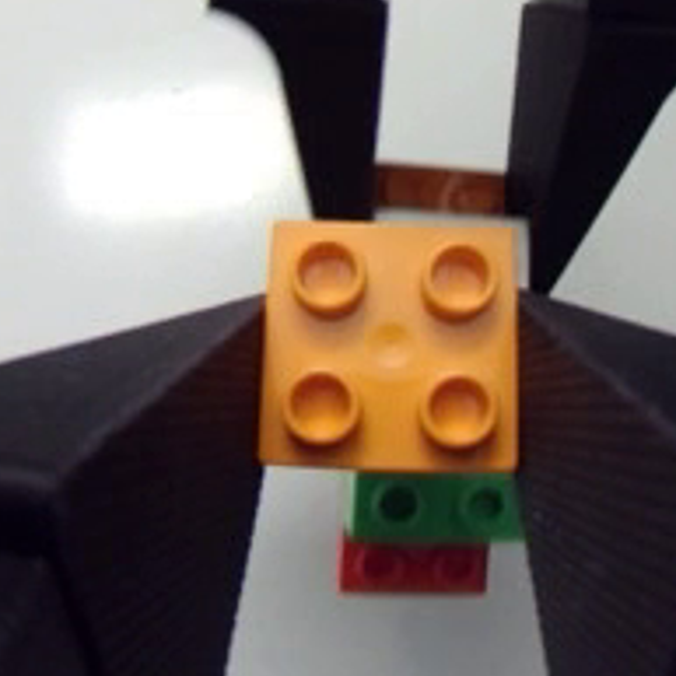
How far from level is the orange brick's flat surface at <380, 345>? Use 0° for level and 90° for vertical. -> 11 degrees.
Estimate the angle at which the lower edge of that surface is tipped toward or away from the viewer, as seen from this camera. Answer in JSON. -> {"direction": "toward", "degrees": 7}
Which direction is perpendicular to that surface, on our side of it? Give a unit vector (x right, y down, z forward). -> [-0.01, -0.13, -0.99]
